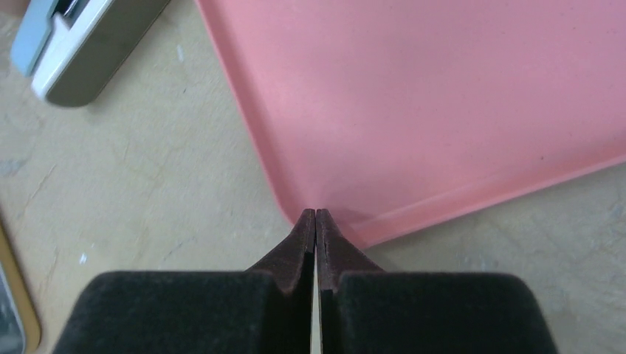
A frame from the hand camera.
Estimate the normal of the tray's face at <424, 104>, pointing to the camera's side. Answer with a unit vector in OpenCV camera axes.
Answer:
x=-0.30, y=0.09, z=-0.95
